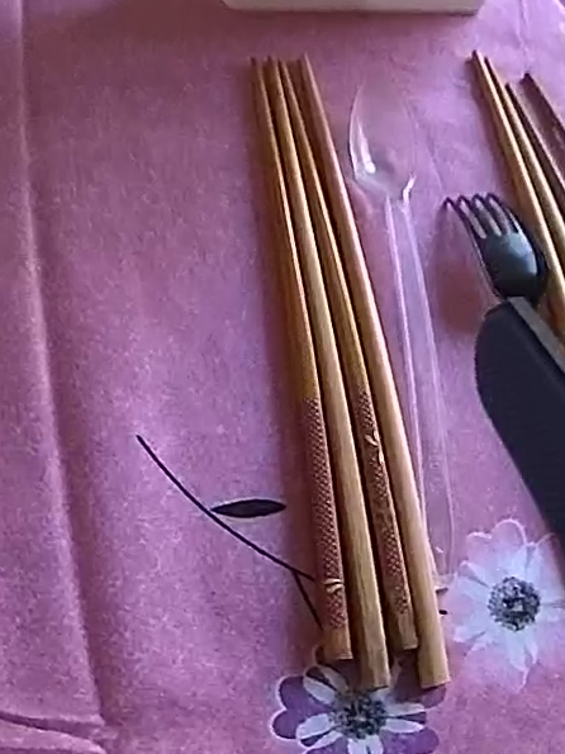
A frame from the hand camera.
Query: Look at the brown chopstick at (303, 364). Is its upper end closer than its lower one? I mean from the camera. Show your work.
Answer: Ends: upper (255, 64); lower (339, 660)
Axis, lower to upper (right, down, forward): (-0.12, -0.91, 0.39)
Result: nope
